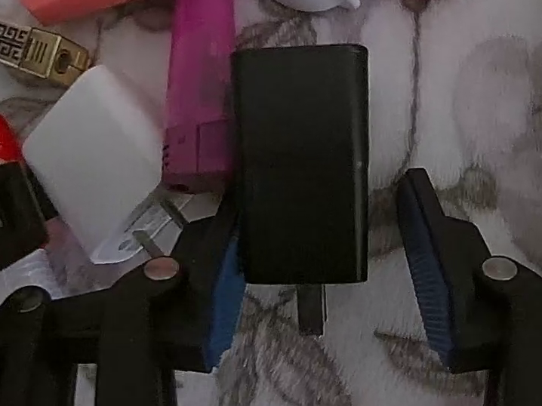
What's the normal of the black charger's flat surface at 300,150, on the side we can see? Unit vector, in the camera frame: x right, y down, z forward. (-0.13, 0.20, -0.97)
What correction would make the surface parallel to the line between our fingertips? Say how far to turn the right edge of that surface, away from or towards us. Turn it away from us by 1 deg
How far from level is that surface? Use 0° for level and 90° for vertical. 14 deg
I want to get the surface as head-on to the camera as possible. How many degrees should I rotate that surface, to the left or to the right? Turn it to the right by 4 deg
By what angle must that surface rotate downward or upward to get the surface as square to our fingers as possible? Turn it downward by 21 deg
